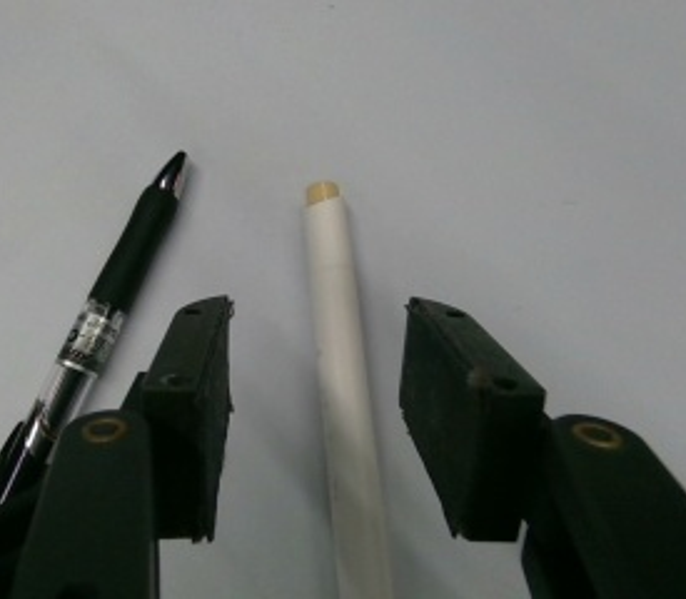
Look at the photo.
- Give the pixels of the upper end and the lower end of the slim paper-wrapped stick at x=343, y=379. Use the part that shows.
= x=322, y=182 and x=366, y=598
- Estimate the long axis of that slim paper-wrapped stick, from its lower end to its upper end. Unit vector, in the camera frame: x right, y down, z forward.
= [-0.10, -0.92, 0.38]
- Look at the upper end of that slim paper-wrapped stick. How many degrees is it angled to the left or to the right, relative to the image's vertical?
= Left by 6 degrees.
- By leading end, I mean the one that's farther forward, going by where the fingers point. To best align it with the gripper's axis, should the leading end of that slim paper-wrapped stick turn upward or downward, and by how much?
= Turn it down by 49 degrees.
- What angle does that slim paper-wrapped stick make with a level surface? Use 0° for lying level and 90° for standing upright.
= 3 degrees.
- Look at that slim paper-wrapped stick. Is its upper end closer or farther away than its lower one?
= Farther away.
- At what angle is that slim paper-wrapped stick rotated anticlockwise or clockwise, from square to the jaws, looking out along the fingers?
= Anticlockwise by 4 degrees.
